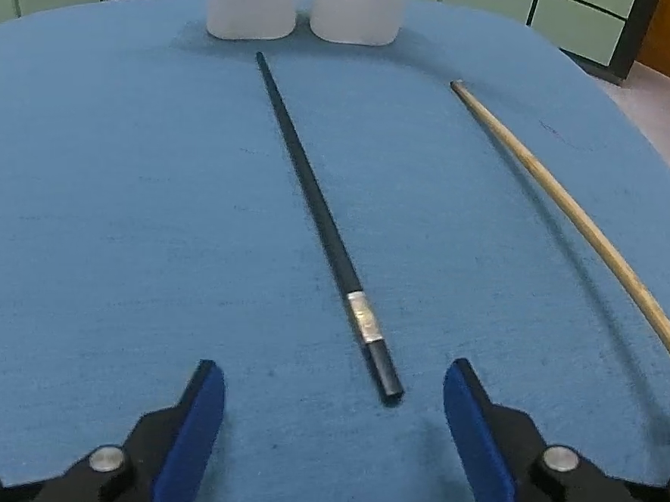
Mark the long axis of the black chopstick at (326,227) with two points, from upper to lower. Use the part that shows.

(257,53) and (396,402)

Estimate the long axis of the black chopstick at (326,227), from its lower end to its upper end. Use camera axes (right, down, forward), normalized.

x=-0.29, y=-0.73, z=0.62

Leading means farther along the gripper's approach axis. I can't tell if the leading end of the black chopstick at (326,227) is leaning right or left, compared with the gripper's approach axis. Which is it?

Left

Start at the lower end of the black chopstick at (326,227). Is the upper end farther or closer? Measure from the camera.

Farther

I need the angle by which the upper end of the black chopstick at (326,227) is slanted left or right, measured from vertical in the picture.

Left by 22 degrees

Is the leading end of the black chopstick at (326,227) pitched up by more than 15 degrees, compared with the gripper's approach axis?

Yes

